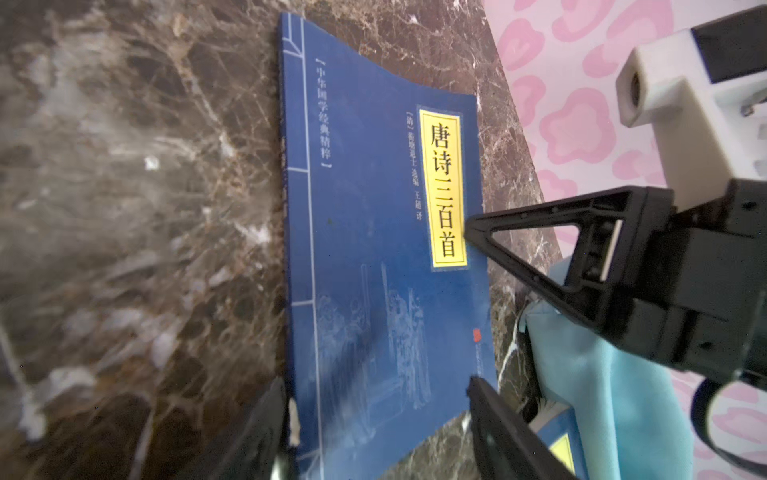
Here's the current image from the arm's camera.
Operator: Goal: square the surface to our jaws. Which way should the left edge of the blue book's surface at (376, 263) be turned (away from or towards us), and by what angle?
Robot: turn it 36° away from us
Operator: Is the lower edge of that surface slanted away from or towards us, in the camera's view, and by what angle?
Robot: 6° towards us
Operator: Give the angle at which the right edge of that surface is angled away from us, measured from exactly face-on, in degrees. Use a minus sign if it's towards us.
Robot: 37
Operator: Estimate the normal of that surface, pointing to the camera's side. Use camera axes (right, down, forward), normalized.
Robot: x=0.62, y=-0.15, z=-0.77
